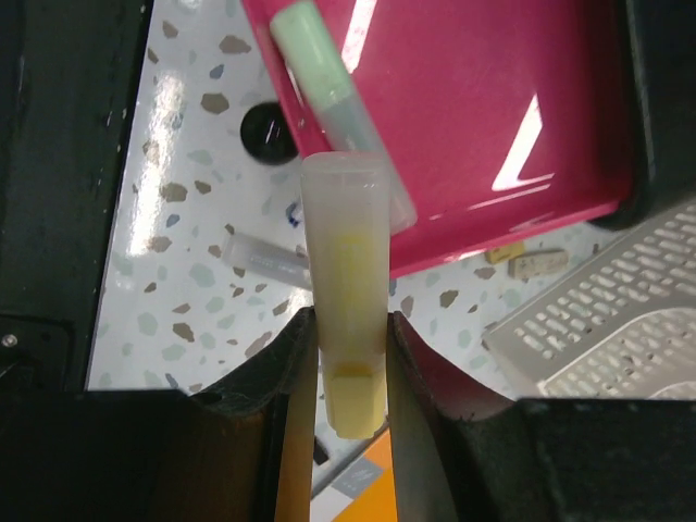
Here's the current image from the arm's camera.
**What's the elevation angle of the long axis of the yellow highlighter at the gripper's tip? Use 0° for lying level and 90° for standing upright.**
13 degrees

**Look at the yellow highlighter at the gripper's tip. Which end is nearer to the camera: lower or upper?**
upper

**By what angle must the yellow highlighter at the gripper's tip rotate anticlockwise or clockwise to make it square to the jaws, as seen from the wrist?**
turn it 2 degrees clockwise

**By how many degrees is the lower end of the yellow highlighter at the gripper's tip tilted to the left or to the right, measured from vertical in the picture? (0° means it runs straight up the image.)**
2 degrees right

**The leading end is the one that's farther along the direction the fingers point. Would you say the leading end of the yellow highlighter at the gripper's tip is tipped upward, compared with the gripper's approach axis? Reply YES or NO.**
YES

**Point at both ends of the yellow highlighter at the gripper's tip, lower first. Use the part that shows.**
(356, 438) and (345, 151)

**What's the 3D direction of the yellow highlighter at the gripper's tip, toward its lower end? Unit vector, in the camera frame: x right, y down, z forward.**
[0.04, 0.87, 0.50]

